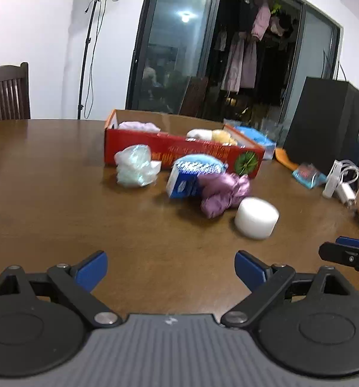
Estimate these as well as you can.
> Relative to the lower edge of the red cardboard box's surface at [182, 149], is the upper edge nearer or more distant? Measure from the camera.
nearer
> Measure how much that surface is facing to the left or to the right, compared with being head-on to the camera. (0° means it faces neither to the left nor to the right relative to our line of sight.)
12° right
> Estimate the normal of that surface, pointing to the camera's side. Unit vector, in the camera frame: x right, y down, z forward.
[0.18, 0.55, -0.82]
